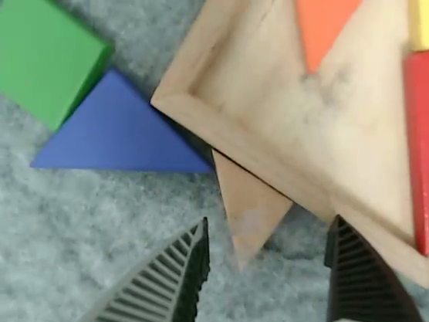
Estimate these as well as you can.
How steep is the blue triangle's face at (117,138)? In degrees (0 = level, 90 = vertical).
0°.

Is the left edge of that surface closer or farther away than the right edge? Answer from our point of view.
Farther away.

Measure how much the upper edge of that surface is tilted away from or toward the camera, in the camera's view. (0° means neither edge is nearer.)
Toward the camera by 7°.

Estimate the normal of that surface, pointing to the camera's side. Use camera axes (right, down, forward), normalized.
[-0.16, 0.17, -0.97]

